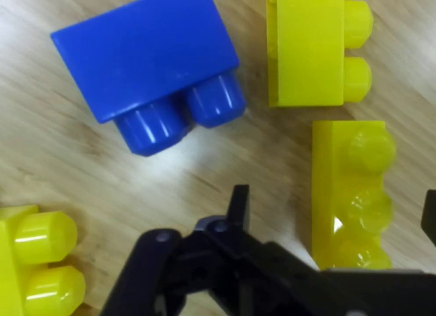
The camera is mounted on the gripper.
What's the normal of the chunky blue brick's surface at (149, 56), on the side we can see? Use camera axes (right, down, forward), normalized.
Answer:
(-0.05, 0.13, -0.99)
